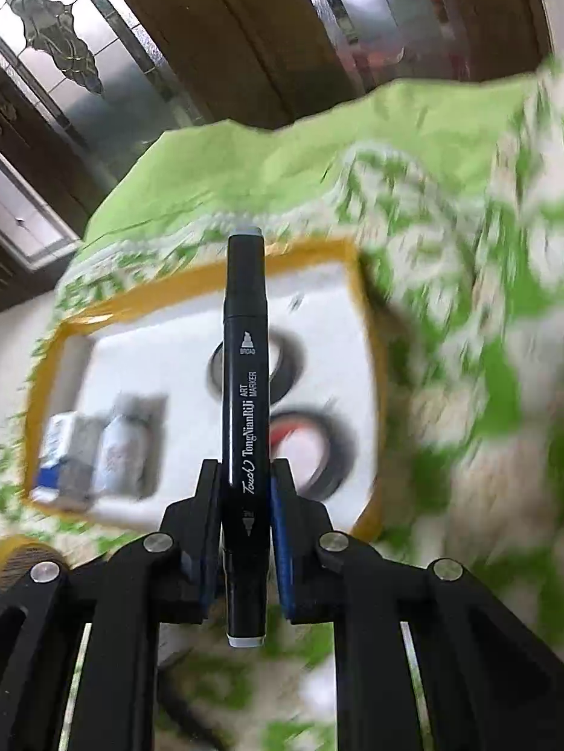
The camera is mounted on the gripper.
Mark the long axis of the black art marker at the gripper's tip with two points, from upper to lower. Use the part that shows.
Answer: [245, 228] and [247, 647]
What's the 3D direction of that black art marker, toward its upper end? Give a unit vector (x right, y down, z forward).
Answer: [-0.03, -0.98, 0.21]
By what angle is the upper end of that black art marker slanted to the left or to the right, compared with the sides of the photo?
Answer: 0 degrees
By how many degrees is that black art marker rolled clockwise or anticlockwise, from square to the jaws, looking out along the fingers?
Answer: Anticlockwise by 1 degree
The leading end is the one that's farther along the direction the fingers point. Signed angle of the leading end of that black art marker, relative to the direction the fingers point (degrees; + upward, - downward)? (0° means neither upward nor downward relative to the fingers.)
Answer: 62
